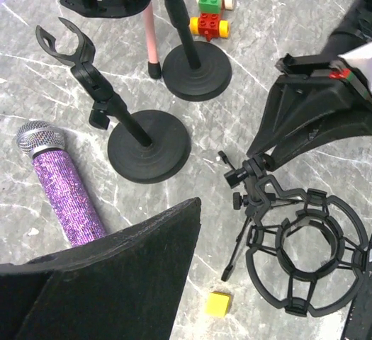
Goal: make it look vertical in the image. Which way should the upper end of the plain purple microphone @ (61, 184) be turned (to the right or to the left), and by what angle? Turn it right by 24 deg.
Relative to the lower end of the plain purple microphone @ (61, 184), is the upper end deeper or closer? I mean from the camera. Deeper.
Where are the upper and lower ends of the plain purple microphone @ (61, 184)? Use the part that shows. (33, 120) and (87, 242)
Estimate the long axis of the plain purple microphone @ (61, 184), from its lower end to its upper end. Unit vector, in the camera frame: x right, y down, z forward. x=-0.42, y=-0.83, z=0.35
